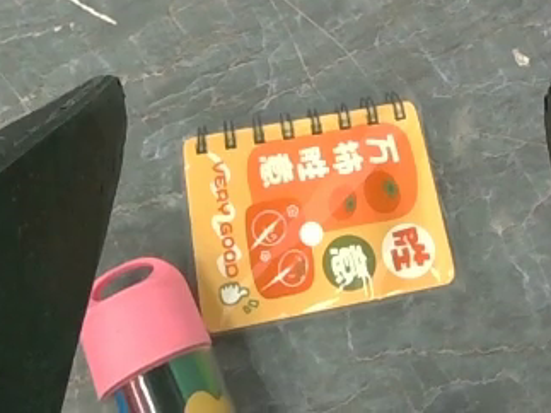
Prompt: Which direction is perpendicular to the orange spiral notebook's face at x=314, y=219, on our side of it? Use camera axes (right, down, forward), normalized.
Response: x=-0.02, y=-0.16, z=-0.99

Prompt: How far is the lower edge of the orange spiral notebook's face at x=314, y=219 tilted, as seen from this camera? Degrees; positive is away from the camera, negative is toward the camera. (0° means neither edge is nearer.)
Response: -8

